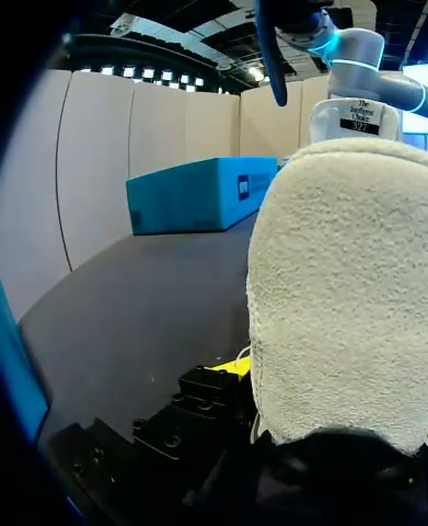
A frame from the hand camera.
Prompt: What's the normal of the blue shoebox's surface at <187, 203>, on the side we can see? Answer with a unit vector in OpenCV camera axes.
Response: x=-0.48, y=0.45, z=-0.75

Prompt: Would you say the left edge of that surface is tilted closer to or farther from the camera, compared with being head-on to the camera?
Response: Farther.

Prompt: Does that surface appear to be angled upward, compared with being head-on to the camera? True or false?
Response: False.

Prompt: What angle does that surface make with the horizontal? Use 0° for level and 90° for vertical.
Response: 88 degrees.

